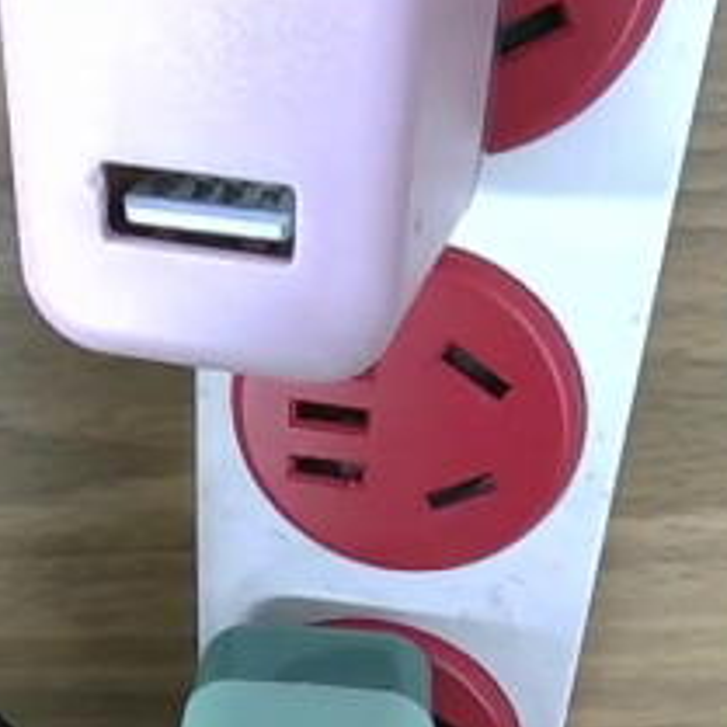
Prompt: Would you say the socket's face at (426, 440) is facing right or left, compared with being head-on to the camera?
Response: Left

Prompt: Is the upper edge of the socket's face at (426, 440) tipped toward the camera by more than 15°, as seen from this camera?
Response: Yes

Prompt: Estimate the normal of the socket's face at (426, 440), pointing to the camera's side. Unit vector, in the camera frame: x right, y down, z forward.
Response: (-0.17, 0.34, -0.92)

